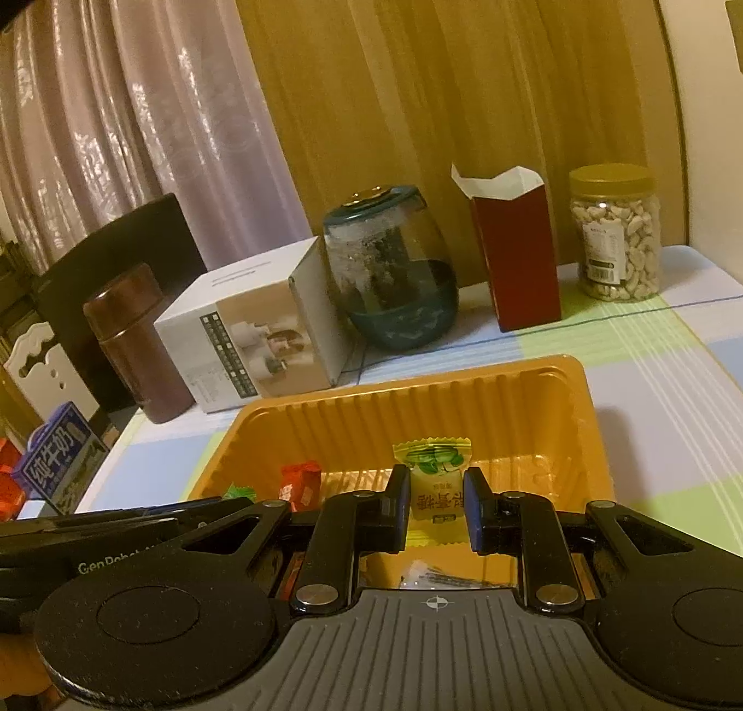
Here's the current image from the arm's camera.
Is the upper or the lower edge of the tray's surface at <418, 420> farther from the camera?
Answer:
Lower
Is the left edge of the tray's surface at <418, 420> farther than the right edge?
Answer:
Yep
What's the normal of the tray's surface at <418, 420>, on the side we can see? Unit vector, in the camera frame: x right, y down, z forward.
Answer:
[-0.32, 0.36, -0.88]
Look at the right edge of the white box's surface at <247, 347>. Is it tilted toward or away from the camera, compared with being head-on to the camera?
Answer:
Toward
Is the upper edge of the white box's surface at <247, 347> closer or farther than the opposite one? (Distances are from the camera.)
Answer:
Closer
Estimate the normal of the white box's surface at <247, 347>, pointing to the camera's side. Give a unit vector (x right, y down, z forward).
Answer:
[-0.11, 0.52, -0.85]
